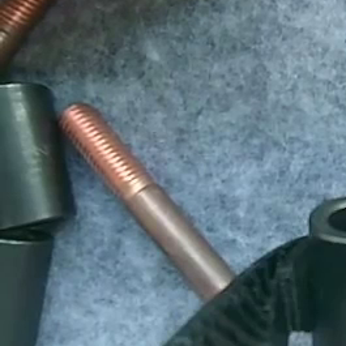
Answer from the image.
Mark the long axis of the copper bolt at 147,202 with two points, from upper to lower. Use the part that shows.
69,107 and 220,291

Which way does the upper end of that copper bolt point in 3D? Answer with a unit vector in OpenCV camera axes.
[-0.58, -0.76, 0.30]

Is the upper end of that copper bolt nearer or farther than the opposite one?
Farther

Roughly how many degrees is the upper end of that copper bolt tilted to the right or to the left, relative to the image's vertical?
39° left

